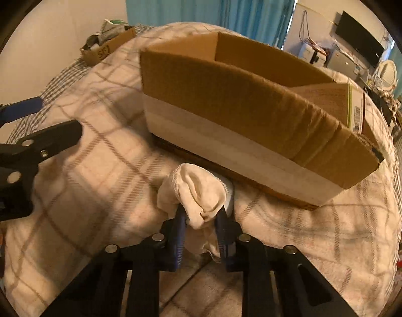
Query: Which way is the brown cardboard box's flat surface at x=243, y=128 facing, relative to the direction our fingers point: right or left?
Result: left
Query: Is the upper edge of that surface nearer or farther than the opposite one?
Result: nearer
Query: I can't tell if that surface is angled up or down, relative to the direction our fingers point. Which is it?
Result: down
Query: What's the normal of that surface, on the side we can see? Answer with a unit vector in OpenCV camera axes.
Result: x=-0.42, y=0.70, z=-0.58
